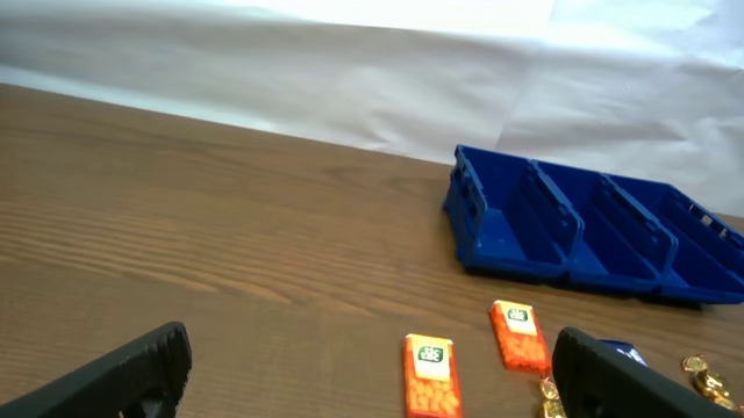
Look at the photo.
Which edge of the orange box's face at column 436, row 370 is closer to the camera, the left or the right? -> The left edge
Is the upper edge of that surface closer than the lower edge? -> No
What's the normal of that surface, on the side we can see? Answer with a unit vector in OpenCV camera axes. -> (0.12, -0.81, -0.58)
